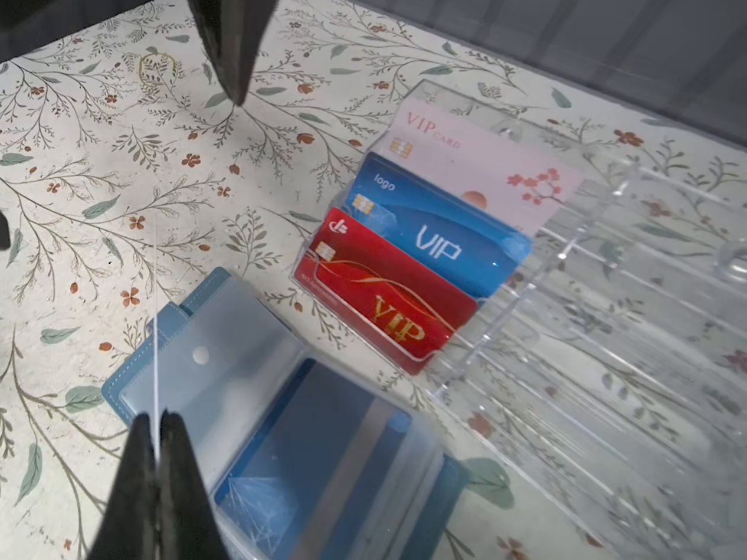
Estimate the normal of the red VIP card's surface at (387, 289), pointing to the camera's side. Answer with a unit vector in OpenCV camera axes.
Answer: (-0.32, 0.24, -0.92)
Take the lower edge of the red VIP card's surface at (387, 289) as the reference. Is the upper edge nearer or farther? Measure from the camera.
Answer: Nearer.
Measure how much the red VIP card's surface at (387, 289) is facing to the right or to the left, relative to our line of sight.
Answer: Left by 18 degrees.
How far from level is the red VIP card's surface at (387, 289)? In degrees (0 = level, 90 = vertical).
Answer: 60 degrees.
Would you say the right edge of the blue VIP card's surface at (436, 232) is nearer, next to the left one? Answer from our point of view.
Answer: Yes.
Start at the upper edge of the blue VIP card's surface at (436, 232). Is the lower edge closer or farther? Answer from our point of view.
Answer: Farther.
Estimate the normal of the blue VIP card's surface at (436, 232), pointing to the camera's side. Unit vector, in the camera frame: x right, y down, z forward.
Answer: (-0.37, 0.31, -0.88)
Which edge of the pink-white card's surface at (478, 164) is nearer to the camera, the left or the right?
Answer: Right.
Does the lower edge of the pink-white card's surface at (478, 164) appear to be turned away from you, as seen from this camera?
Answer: Yes.
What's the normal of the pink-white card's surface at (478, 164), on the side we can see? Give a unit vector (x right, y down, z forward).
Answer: (-0.45, 0.44, -0.78)
